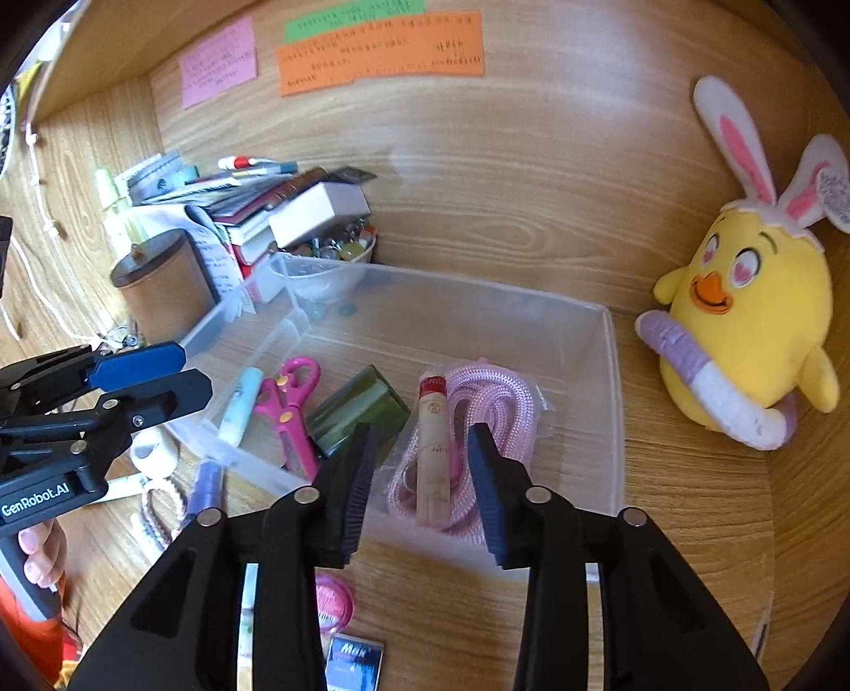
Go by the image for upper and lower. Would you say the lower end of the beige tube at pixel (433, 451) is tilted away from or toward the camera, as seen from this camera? toward
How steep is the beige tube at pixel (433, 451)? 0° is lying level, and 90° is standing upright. 11°
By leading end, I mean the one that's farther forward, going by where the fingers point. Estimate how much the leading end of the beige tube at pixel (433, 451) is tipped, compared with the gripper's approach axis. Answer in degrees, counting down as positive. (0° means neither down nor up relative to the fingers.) -42
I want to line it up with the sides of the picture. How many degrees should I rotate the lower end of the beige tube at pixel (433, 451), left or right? turn it 1° left
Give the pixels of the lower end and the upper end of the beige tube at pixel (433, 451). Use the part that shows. (434, 530) and (431, 372)
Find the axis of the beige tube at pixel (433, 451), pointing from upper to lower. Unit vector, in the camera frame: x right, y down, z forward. [0.01, 0.82, -0.57]
